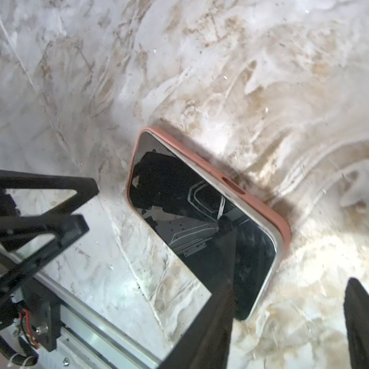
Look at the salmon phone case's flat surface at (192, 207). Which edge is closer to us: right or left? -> Right
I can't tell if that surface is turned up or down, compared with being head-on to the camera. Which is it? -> Down
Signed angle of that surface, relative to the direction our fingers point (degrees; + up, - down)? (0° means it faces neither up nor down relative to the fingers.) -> 21
